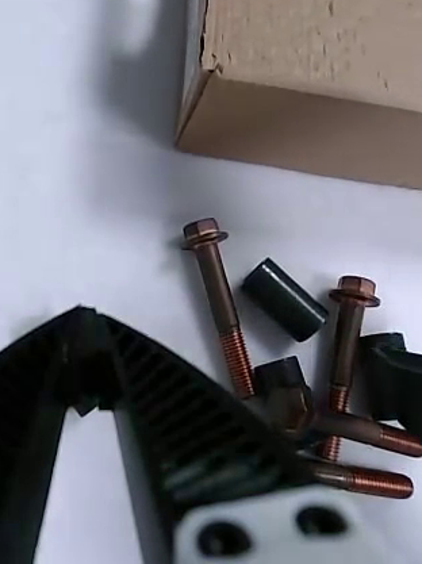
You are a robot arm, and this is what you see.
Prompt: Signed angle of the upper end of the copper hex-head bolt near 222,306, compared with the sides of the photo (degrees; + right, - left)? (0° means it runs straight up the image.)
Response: -15

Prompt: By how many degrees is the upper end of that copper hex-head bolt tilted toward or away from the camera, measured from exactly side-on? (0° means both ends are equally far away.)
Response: 1° away

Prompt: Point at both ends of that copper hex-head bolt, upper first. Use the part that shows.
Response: 198,220 and 247,397

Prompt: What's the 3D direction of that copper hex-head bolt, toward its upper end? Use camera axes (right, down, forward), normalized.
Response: (-0.26, -0.96, 0.06)

